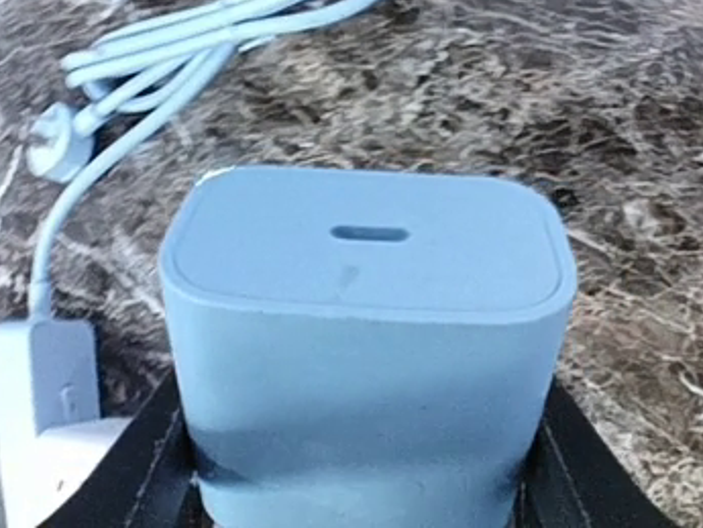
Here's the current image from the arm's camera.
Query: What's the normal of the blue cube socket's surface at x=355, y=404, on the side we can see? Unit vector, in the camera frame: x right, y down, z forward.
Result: [-0.05, 0.59, -0.80]
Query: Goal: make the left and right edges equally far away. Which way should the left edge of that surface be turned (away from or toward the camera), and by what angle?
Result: turn it toward the camera by 4°
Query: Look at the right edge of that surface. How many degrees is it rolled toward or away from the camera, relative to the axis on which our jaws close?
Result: toward by 2°
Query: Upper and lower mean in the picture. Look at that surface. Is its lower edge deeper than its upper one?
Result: yes
